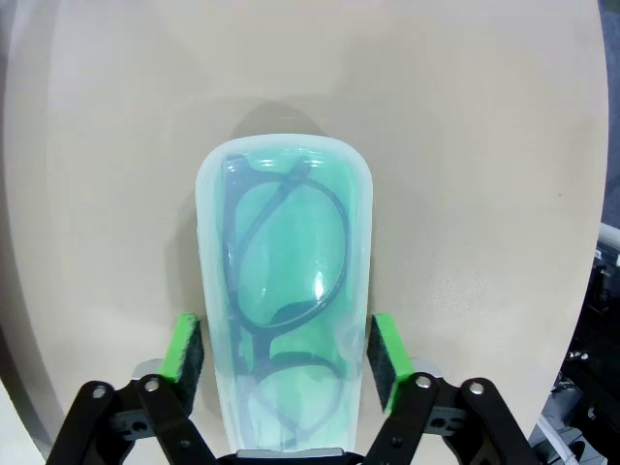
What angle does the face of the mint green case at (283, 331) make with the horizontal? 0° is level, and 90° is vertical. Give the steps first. Normal (right, down, forward): [0.08, 0.23, -0.97]
Up: [0.07, 0.25, -0.97]
Result: 2 degrees
